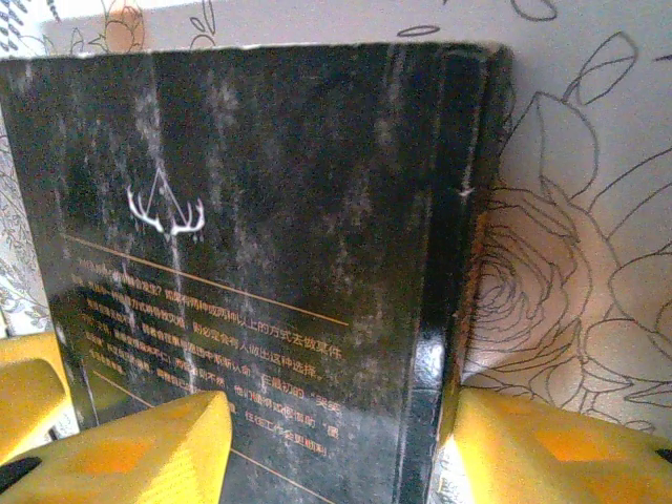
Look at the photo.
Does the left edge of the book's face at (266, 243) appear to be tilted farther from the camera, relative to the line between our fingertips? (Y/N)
Y

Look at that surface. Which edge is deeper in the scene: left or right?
Left.

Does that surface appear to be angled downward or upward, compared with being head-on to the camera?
Down.

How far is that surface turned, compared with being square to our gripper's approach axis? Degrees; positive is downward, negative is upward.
-6

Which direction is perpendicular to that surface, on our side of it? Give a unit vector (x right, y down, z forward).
[-0.49, 0.29, -0.82]

